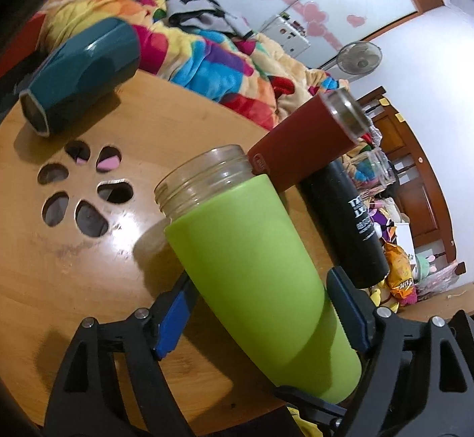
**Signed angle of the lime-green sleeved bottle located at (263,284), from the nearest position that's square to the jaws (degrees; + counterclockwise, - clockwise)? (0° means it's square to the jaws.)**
30

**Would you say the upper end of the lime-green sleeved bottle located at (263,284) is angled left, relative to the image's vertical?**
Yes.

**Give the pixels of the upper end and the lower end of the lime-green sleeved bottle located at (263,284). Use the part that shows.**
(193,158) and (342,400)

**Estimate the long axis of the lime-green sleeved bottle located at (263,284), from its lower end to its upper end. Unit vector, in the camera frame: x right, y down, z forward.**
x=-0.49, y=-0.87, z=-0.01

